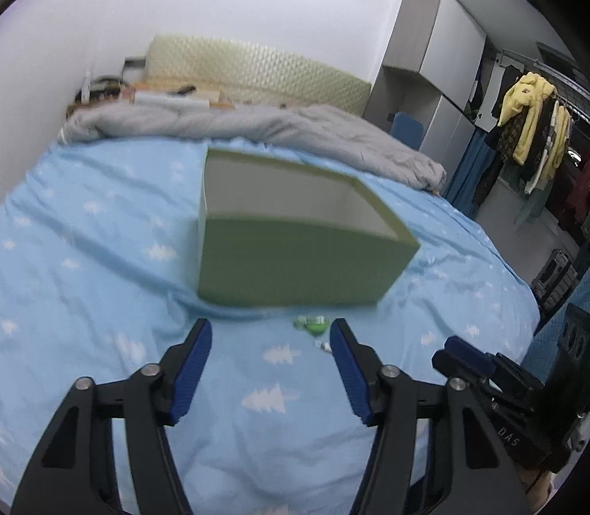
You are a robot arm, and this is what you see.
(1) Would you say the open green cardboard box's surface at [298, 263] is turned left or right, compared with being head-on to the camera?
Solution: Right.
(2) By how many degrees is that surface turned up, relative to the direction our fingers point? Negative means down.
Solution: -25
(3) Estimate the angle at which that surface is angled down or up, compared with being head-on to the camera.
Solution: 43° down.
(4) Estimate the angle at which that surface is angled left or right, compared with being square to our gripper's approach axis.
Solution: 13° right.
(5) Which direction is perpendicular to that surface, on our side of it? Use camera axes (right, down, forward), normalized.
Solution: x=0.29, y=0.63, z=-0.72
